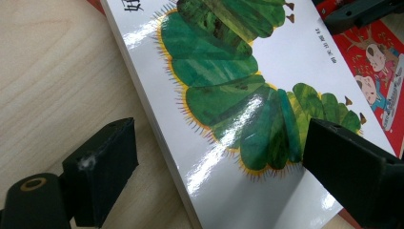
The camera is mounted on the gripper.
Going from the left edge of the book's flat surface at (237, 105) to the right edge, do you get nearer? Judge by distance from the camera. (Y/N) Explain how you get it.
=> Normal (right, down, forward): [0.31, -0.22, -0.92]
Result: N
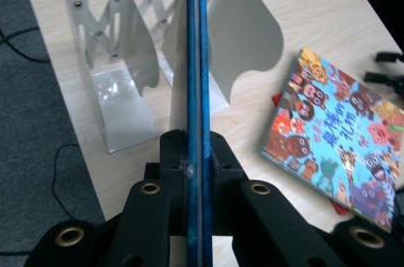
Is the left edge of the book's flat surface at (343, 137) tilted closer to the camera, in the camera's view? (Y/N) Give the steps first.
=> Normal (right, down, forward): [0.35, -0.32, -0.88]
Result: Y
